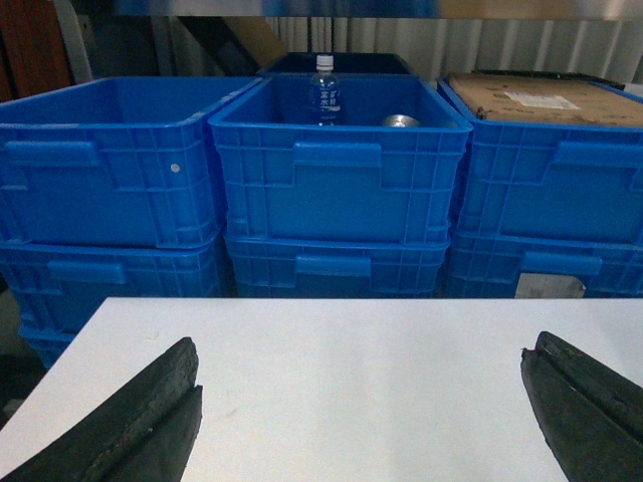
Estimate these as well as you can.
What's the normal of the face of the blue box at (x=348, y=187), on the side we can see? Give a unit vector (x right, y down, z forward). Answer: (-0.07, 0.52, -0.85)
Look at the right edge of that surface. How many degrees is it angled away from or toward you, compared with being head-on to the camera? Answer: Toward me by 1°.
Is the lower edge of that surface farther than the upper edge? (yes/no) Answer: Yes.
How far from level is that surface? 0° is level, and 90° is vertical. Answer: 87°.
